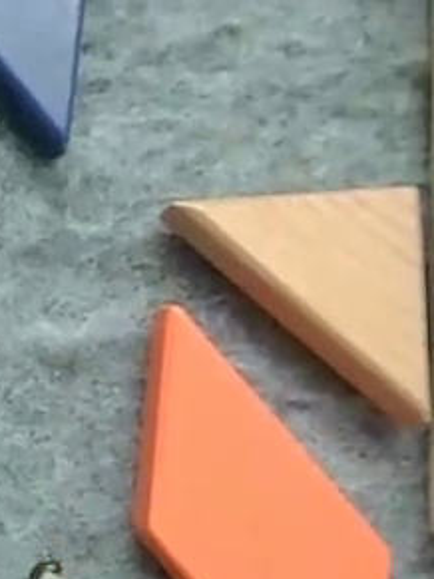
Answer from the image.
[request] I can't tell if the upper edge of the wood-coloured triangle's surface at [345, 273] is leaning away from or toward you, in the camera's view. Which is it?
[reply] Away
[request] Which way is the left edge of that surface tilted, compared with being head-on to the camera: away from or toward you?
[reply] Toward
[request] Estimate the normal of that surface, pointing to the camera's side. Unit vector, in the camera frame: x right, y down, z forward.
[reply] [0.33, -0.19, -0.93]
